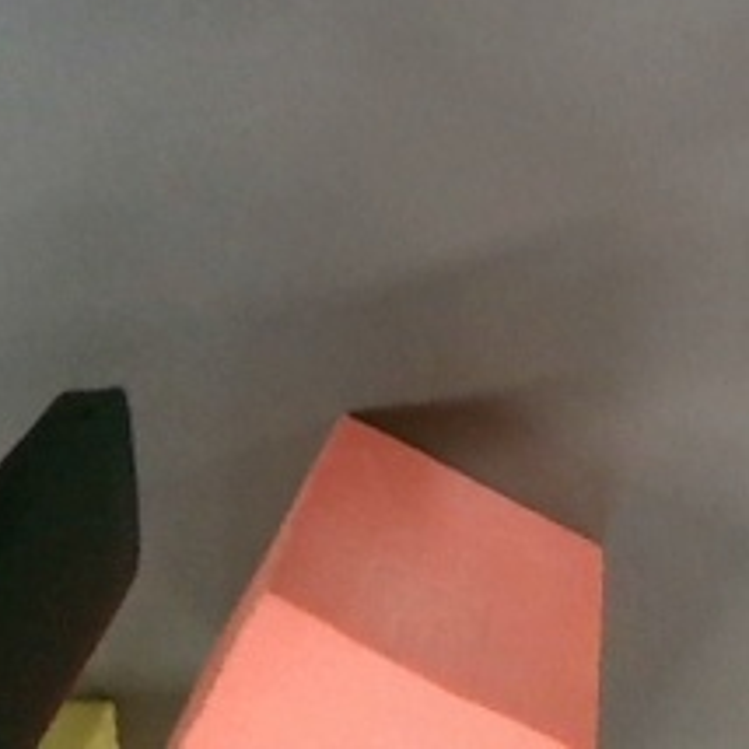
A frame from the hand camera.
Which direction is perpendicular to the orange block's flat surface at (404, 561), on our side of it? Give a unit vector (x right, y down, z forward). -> x=0.42, y=-0.74, z=-0.53
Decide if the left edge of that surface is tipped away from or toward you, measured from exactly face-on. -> toward me
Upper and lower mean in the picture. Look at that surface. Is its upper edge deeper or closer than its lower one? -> deeper
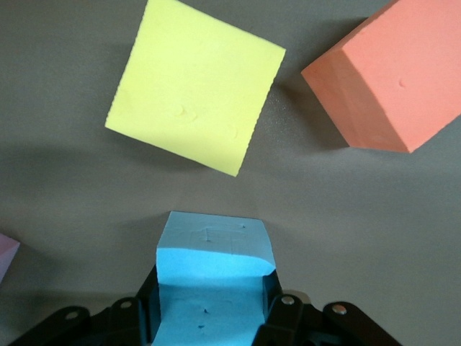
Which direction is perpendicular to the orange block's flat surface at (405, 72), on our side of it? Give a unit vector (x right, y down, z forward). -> x=0.06, y=0.13, z=-0.99
